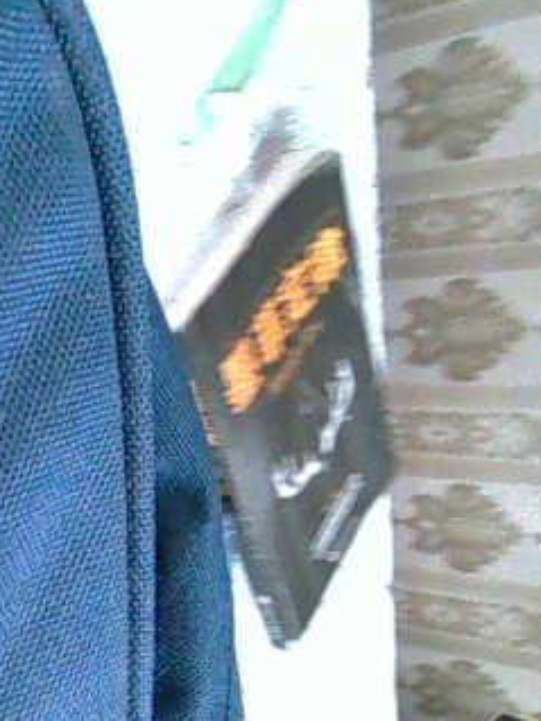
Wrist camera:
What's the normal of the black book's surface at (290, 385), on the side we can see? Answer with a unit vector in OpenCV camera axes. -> x=0.89, y=0.04, z=-0.46
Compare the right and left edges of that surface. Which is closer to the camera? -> Left.
